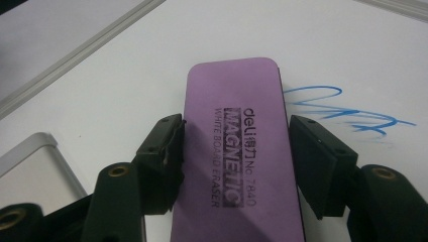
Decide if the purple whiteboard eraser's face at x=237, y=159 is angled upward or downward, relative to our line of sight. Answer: Up
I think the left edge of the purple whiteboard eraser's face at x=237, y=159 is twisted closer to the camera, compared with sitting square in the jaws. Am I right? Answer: No
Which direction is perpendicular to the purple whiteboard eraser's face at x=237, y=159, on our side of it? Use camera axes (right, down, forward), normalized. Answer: [-0.15, -0.42, -0.89]
